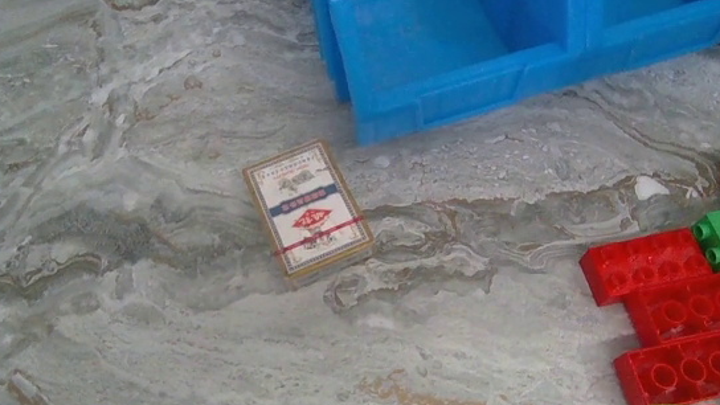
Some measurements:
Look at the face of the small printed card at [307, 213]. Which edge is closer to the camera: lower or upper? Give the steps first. Normal (right, down, forward): [-0.07, -0.51, -0.86]
Result: lower
